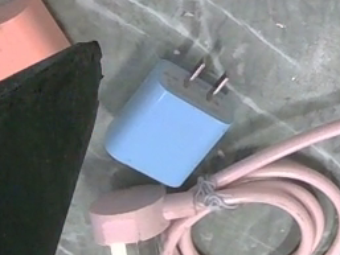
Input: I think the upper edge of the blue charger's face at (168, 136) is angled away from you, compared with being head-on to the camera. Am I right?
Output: no
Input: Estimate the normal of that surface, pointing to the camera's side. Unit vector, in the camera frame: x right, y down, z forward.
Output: x=-0.04, y=0.57, z=-0.82
